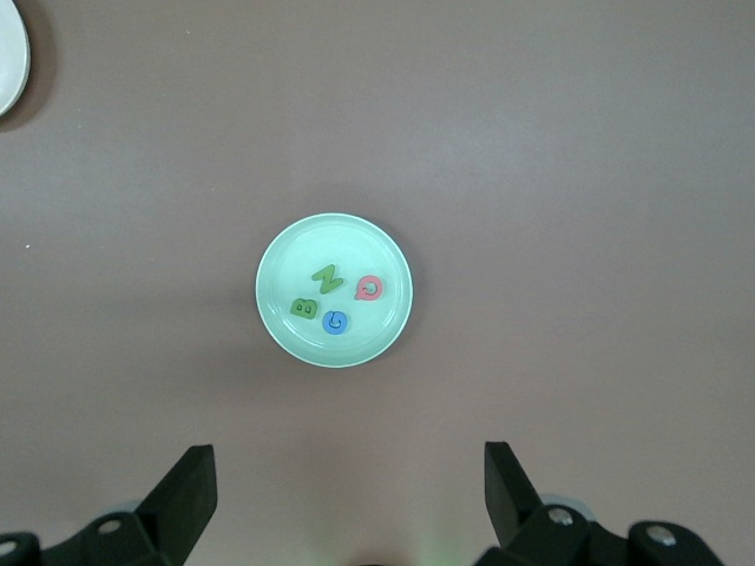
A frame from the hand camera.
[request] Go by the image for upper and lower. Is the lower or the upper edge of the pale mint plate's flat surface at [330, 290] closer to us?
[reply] The upper edge.
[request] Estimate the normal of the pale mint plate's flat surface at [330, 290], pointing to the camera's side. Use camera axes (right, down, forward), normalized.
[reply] x=-0.04, y=0.13, z=-0.99
